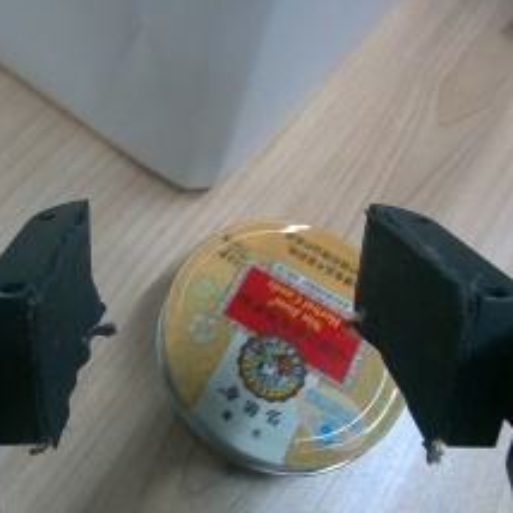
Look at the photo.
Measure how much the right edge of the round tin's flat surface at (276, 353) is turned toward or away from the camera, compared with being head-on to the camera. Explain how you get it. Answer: Normal (right, down, forward): x=0.21, y=-0.44, z=-0.87
Result: 15° away from the camera
